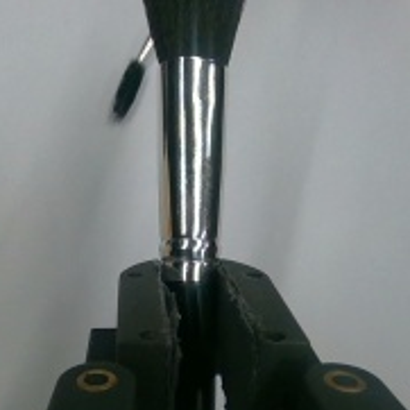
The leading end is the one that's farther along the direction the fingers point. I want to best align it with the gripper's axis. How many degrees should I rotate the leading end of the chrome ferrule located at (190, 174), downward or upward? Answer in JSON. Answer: {"turn": "down", "degrees": 75}
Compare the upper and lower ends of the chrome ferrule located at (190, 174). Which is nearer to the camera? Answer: The lower end.
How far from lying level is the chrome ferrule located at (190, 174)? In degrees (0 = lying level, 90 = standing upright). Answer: 19°.
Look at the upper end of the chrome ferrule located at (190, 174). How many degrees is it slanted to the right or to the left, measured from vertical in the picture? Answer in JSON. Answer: {"direction": "right", "degrees": 3}
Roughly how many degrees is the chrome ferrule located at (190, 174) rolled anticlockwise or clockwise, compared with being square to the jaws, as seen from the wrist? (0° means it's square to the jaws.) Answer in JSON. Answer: {"direction": "clockwise", "degrees": 3}
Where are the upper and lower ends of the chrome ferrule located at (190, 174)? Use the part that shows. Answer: (196, 57) and (186, 281)
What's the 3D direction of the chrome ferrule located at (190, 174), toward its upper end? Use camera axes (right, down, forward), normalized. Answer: x=0.04, y=-0.99, z=0.10
